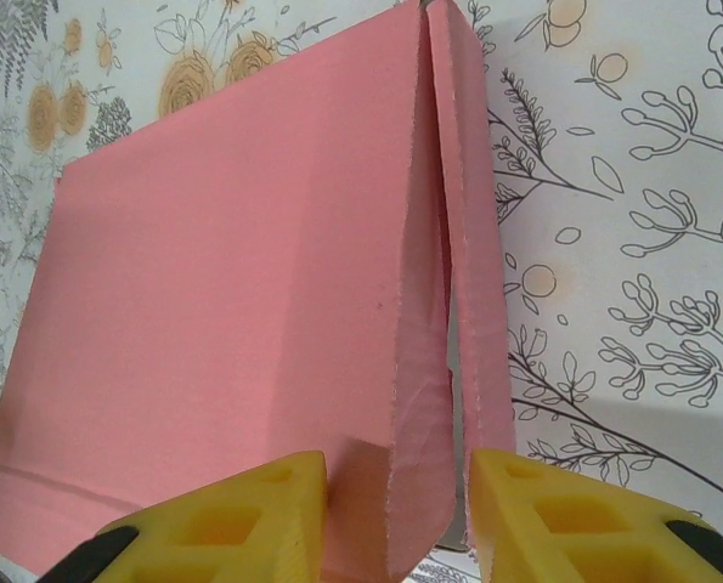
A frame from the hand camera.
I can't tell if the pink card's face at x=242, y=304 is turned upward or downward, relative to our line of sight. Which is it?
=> Upward
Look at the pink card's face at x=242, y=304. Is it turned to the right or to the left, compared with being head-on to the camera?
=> To the left
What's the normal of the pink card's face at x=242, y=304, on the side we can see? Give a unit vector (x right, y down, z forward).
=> [-0.61, -0.16, -0.78]
